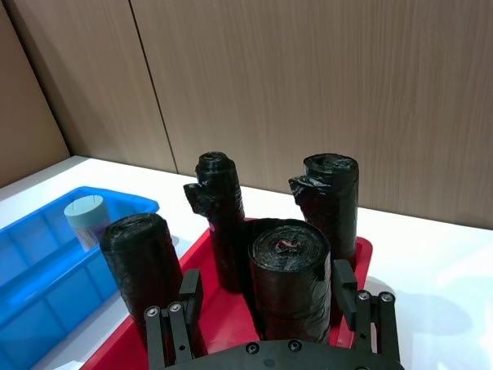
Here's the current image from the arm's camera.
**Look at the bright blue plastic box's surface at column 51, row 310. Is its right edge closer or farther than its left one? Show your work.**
Normal (right, down, forward): [0.87, 0.20, -0.46]
Result: Farther

